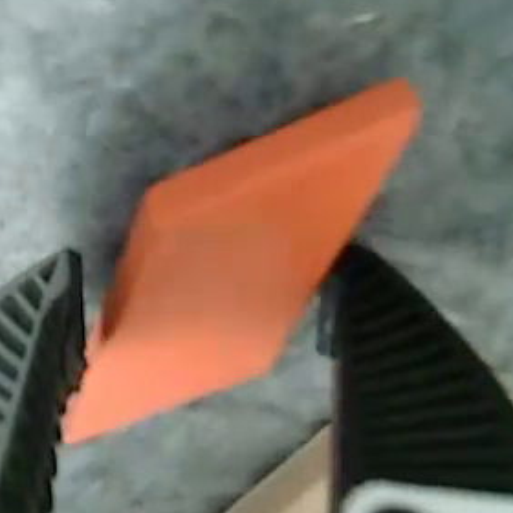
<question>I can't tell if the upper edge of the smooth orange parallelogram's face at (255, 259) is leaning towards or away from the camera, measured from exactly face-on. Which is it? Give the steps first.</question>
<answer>Normal (right, down, forward): x=0.26, y=0.74, z=-0.62
Result: towards the camera</answer>
